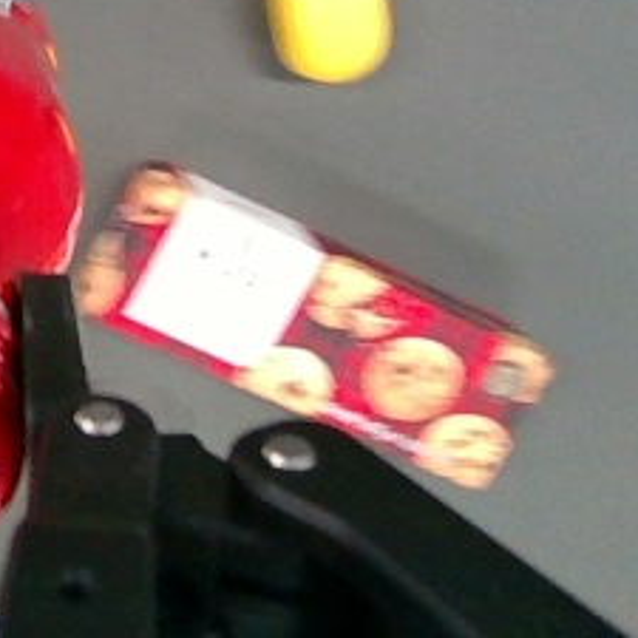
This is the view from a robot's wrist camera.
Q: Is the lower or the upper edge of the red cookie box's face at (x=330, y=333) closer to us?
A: the upper edge
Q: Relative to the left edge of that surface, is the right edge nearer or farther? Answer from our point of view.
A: farther
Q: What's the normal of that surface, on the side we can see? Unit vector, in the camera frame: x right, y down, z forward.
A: [0.32, 0.43, -0.84]
